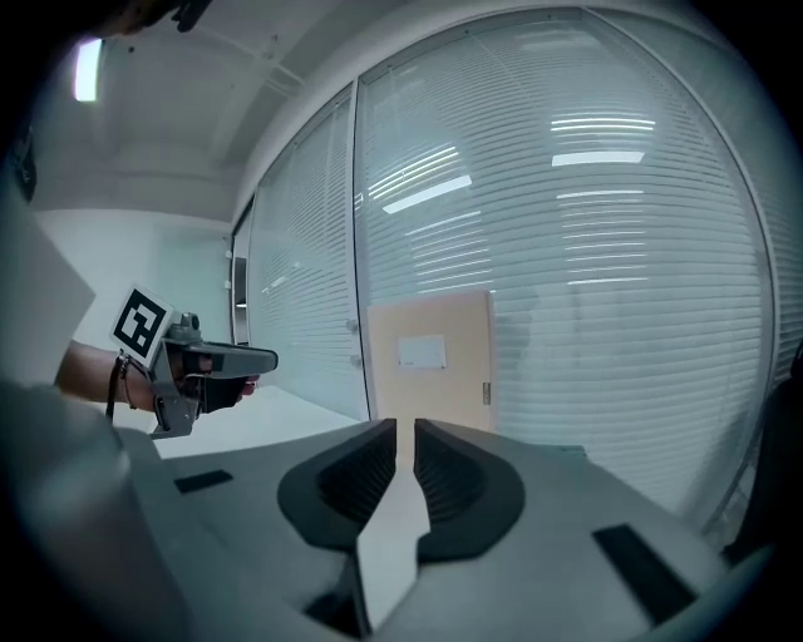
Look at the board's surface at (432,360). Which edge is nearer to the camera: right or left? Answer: right
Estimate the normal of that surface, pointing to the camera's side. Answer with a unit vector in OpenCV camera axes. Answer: (-0.54, 0.04, -0.84)
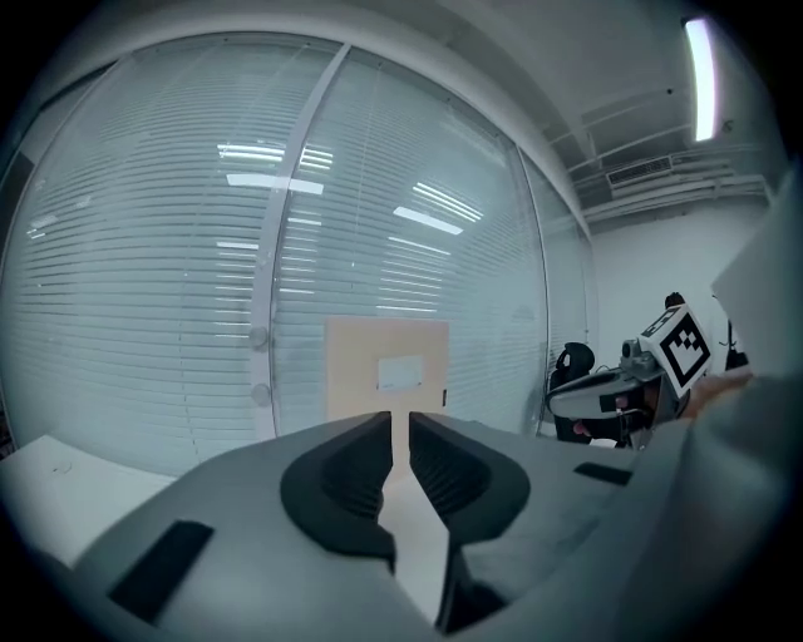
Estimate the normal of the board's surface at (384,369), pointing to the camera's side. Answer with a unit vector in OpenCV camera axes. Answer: (0.48, -0.03, -0.88)
